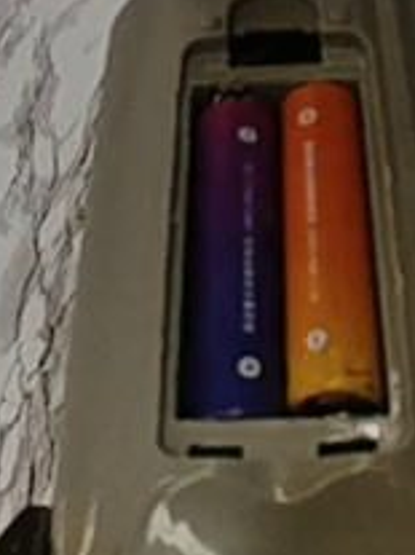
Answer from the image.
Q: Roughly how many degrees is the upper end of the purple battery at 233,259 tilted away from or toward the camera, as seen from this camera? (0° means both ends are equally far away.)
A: Away from the camera by 33 deg
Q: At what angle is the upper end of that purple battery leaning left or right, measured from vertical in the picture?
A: Right by 2 deg
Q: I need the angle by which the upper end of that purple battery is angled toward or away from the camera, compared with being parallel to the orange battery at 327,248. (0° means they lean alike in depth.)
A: 0 deg
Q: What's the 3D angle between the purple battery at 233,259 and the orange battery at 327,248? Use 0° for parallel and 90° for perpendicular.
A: 2 deg
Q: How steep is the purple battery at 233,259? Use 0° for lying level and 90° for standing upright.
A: 2 deg
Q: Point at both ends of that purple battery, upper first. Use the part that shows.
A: 238,96 and 228,421
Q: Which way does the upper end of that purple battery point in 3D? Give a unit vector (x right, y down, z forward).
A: x=0.04, y=-0.86, z=0.51
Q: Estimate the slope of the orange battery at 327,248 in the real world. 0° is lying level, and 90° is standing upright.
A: 2 deg
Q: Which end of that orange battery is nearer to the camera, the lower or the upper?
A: The lower end
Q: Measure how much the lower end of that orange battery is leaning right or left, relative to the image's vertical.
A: Right by 5 deg
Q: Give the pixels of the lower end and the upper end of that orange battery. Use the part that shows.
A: 340,411 and 314,85
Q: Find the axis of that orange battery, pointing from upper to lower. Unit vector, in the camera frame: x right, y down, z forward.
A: x=-0.01, y=0.86, z=-0.51
